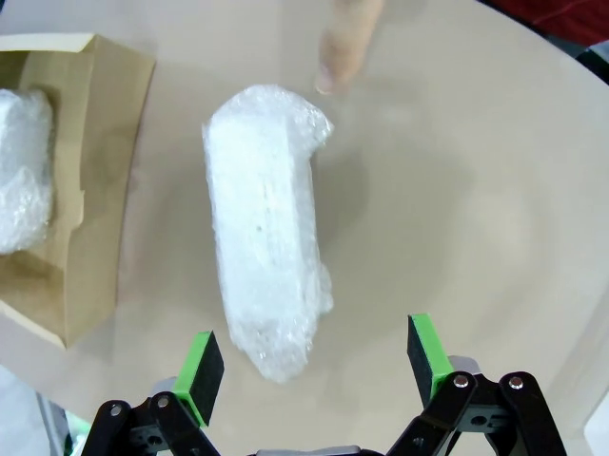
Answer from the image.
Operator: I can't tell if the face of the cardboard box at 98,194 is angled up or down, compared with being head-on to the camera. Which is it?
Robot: down
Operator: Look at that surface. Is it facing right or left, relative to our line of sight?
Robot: right
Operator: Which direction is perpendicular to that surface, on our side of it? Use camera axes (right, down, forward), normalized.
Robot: (0.96, 0.28, 0.03)
